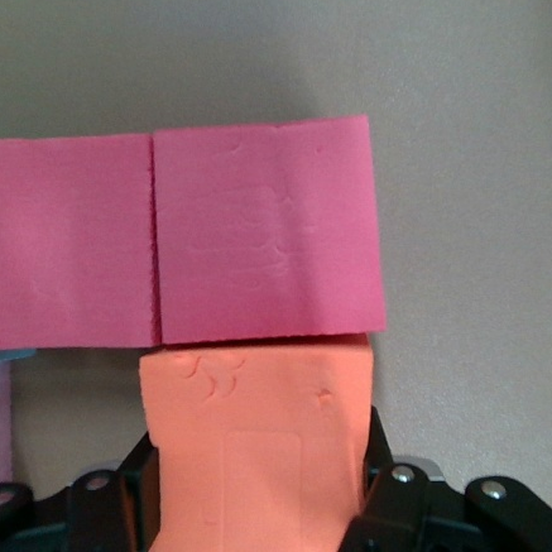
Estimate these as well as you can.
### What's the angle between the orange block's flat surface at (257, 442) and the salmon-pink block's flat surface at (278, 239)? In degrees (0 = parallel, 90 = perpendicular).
8 degrees

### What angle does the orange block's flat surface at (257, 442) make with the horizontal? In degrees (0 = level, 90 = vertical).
7 degrees

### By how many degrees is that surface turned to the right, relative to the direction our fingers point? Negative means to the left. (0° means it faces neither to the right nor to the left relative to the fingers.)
-4

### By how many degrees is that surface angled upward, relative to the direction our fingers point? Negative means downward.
5

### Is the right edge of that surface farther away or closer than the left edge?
closer

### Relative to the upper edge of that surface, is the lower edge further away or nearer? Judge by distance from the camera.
further away

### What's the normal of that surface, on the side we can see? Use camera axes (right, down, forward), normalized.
[-0.11, 0.07, -0.99]

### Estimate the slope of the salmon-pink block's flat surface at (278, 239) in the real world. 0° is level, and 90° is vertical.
2 degrees

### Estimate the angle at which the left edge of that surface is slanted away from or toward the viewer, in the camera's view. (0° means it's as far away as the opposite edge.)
3 degrees away from the viewer

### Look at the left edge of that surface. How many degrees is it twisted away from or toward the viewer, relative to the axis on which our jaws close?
0 degrees

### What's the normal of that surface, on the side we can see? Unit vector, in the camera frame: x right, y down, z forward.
[-0.05, -0.05, -1.00]

